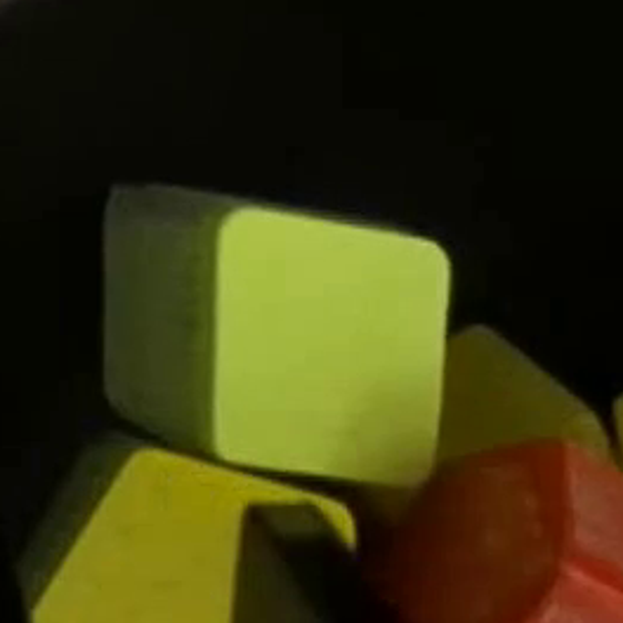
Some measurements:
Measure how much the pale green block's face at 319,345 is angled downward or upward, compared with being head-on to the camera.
down by 6°
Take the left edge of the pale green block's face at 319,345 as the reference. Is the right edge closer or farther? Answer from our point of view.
farther
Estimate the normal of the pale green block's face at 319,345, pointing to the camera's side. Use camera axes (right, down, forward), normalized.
[0.45, 0.08, -0.89]
